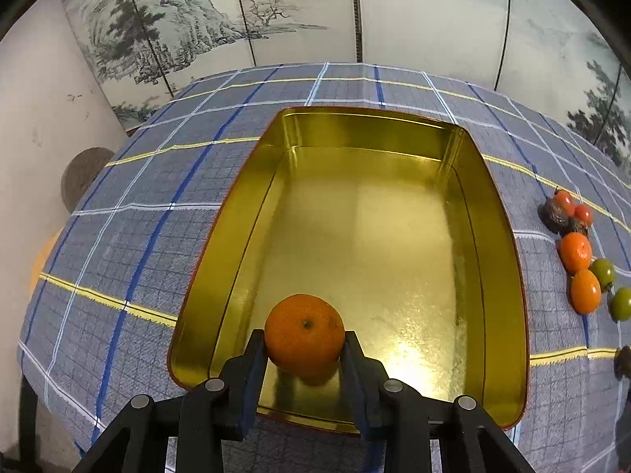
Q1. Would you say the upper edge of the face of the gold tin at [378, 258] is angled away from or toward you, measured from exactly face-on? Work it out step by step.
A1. Normal (right, down, forward): [-0.07, -0.58, -0.81]
Result: Away from me

